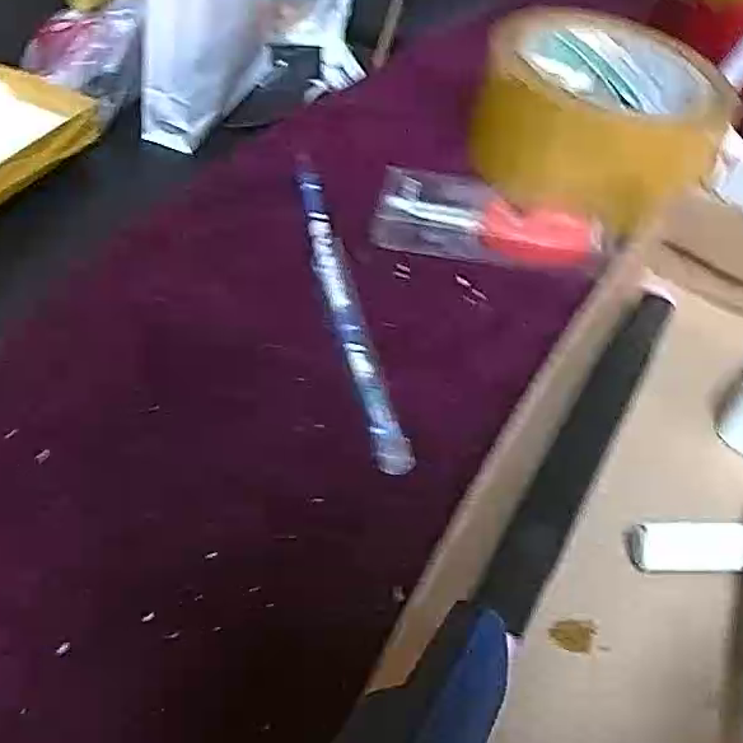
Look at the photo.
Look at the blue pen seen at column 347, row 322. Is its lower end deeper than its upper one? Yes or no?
No

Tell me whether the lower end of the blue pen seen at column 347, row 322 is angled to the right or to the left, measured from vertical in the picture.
Right

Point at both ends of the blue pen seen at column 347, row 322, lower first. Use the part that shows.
column 401, row 477 and column 303, row 166

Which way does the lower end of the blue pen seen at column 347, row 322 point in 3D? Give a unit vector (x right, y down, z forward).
(0.28, 0.77, -0.57)

